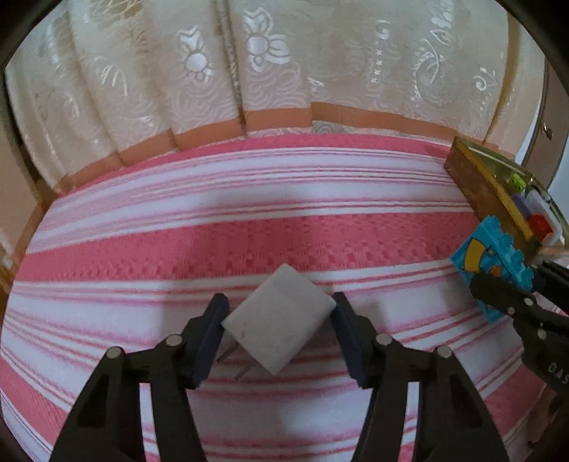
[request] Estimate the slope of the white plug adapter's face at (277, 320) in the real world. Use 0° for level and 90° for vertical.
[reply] 3 degrees.
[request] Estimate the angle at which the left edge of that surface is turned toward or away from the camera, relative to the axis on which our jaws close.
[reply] Away by 3 degrees.
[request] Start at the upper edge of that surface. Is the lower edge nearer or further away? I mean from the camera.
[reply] Nearer.
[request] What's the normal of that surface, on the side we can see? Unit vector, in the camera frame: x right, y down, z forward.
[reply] x=-0.02, y=-0.62, z=-0.78
